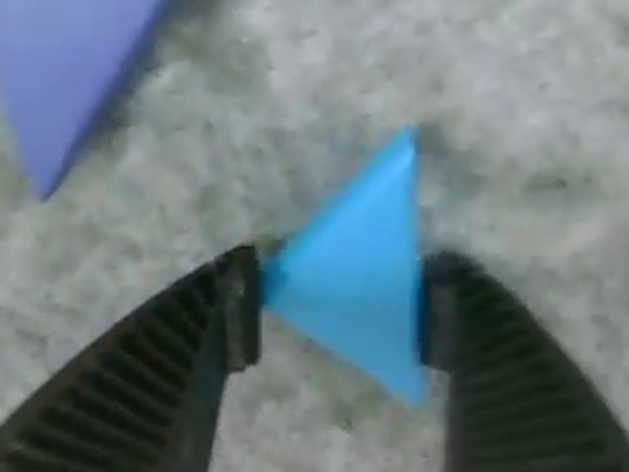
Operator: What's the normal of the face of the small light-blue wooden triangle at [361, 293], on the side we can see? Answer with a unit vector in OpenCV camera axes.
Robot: x=-0.07, y=0.54, z=-0.84
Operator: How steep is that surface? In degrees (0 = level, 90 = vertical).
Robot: 1 degree
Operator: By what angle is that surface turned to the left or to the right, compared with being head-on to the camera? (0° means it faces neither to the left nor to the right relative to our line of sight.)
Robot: left by 1 degree
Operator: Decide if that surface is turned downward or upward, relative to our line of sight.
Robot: down
